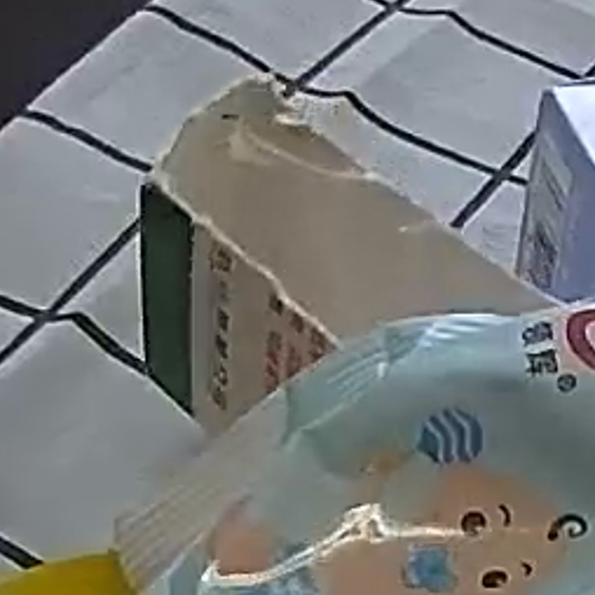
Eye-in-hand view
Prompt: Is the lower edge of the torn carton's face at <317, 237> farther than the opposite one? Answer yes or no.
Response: no

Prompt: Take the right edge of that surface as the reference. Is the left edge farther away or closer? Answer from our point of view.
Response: farther away

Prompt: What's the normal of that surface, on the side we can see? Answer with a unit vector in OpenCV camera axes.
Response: (-0.30, -0.52, -0.80)

